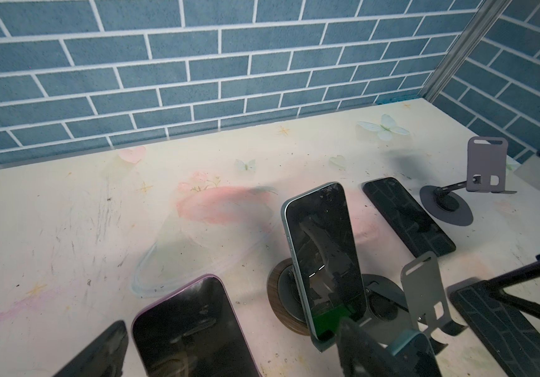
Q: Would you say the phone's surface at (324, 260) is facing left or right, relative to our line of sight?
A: Right
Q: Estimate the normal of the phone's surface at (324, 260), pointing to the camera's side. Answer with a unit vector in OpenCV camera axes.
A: x=0.44, y=0.02, z=-0.90
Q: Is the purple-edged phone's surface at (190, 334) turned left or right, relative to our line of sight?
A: Right
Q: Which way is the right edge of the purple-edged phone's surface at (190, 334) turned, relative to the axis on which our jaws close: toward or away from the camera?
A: Away from the camera
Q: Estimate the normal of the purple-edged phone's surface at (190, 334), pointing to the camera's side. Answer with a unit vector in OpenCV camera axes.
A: x=0.47, y=-0.21, z=-0.86
